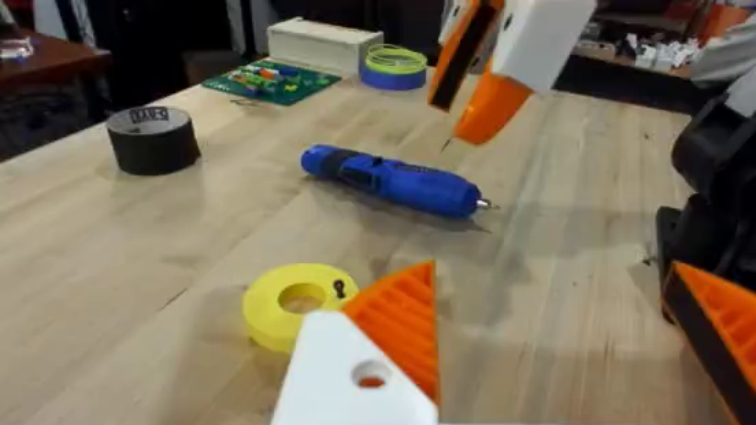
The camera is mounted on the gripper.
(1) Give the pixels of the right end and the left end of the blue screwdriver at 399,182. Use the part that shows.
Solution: 493,207 and 302,155
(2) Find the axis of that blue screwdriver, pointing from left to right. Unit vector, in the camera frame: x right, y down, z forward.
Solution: x=0.87, y=0.26, z=-0.42
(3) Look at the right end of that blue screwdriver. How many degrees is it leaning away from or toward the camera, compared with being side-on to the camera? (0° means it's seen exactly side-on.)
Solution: toward the camera by 24 degrees
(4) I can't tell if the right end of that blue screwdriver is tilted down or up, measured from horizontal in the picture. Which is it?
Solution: down
